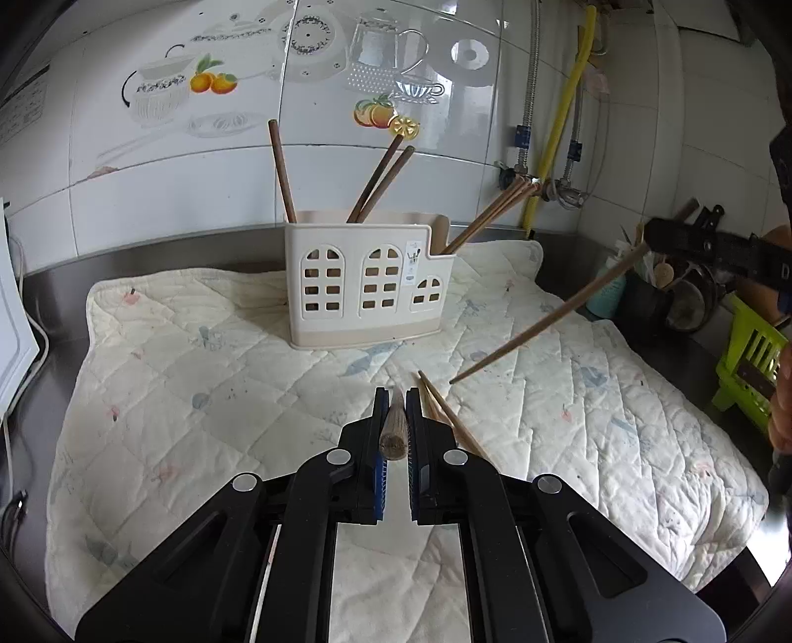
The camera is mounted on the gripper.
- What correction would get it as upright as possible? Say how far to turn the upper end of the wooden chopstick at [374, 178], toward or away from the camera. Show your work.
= Ends: upper [401, 134]; lower [349, 223]
Axis, lower to upper (right, down, forward): [0.50, -0.76, -0.41]
Up: [0.11, -0.85, -0.51]
Result: turn it 1° toward the camera
